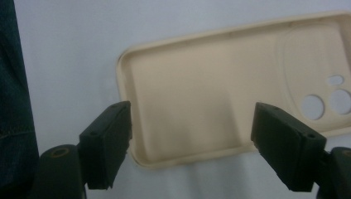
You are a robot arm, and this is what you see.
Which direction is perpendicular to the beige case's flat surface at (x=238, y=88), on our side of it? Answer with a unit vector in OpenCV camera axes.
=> x=0.00, y=-0.06, z=-1.00
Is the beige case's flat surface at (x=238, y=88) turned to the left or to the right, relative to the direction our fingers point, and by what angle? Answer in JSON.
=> {"direction": "left", "degrees": 1}
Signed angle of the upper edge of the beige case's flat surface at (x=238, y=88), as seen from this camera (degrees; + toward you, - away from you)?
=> -7
